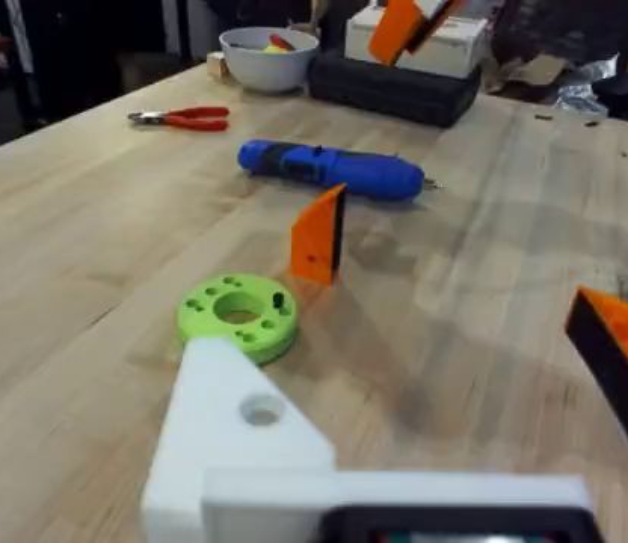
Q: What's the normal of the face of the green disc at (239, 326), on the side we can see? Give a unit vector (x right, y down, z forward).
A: (0.05, -0.81, -0.59)
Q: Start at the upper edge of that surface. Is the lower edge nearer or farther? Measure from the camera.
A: Nearer
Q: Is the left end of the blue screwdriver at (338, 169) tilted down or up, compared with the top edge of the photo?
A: Up
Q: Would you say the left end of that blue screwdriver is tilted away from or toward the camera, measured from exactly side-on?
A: Away from the camera
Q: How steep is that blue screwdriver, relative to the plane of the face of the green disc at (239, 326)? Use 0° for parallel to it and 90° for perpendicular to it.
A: 1 degree
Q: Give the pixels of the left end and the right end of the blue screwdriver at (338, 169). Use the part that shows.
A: (239, 151) and (438, 188)
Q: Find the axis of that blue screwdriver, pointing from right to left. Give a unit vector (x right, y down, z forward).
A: (-0.94, -0.22, 0.27)
